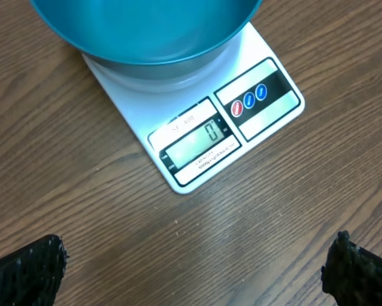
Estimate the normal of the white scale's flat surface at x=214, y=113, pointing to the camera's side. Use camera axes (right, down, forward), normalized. [0.10, -0.08, -0.99]
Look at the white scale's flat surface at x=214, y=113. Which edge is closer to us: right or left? left
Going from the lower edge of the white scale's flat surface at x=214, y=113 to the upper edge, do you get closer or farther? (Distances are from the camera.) farther
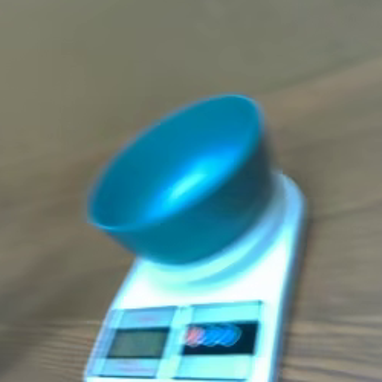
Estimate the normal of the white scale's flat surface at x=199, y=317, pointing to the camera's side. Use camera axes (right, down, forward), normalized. [-0.52, -0.66, -0.55]
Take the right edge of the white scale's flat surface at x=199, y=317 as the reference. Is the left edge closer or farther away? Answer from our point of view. farther away
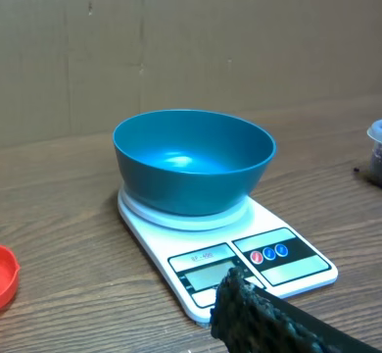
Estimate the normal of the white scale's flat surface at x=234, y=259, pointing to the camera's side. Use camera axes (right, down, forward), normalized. [0.19, -0.80, -0.57]
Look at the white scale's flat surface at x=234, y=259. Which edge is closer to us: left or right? left
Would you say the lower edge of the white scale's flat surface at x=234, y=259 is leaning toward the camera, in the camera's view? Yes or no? yes
